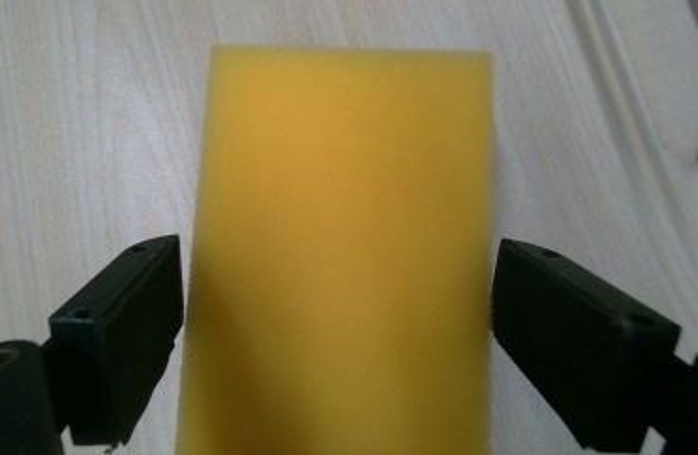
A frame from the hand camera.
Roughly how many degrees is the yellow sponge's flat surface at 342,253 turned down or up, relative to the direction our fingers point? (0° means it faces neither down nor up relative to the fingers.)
up by 23°

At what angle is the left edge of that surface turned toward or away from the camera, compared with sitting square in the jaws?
away from the camera by 2°

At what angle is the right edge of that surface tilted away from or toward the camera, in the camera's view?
away from the camera by 5°

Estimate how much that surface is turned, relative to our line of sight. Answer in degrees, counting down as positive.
-2

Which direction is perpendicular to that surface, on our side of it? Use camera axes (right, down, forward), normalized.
(0.11, -0.09, -0.99)

